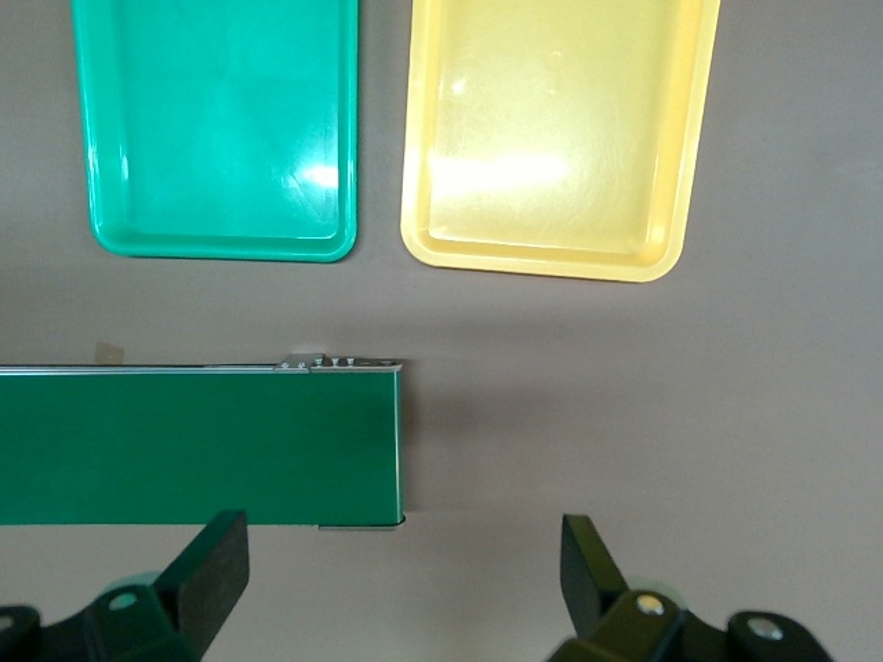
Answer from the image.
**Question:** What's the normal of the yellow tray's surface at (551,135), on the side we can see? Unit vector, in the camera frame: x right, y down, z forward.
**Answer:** [-0.02, 0.18, -0.98]

